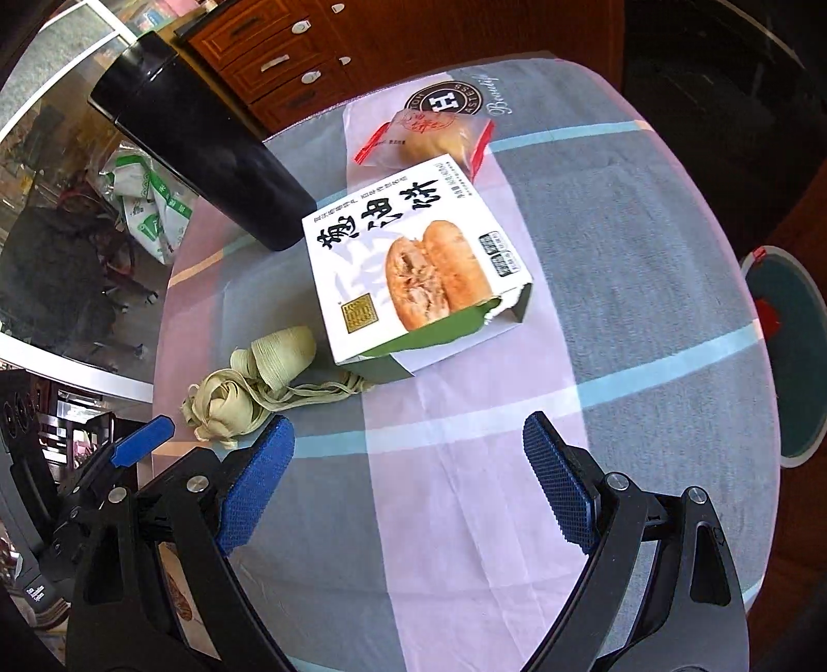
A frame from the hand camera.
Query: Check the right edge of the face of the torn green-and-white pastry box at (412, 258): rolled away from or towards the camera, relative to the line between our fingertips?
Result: towards
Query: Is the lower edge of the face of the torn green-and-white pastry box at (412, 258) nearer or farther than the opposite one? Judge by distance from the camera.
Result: nearer
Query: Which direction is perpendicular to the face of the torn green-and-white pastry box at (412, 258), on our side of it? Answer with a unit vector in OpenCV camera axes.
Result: [-0.21, -0.29, -0.93]
